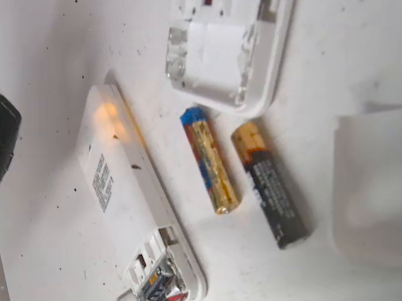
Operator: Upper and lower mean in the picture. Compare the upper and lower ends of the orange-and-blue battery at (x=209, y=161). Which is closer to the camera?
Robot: The lower end
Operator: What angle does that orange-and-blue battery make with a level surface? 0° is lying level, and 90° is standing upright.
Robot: 0 degrees
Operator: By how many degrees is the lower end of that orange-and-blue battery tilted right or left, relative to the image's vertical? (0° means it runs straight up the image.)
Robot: Right by 21 degrees
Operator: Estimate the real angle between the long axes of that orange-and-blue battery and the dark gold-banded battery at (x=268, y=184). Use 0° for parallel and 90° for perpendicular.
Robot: 3 degrees
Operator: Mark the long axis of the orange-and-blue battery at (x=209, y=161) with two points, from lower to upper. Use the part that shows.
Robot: (x=229, y=212) and (x=189, y=108)
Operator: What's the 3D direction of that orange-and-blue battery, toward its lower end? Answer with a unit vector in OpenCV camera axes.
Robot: (0.36, 0.84, -0.40)
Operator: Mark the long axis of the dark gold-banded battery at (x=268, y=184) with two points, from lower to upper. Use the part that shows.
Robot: (x=294, y=243) and (x=242, y=125)
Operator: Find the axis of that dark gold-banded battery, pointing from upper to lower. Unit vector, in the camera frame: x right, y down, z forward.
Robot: (0.37, 0.81, -0.45)
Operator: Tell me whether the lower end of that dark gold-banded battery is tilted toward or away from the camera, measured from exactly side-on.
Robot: Toward the camera
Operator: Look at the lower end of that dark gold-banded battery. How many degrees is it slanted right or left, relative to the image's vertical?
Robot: Right by 24 degrees
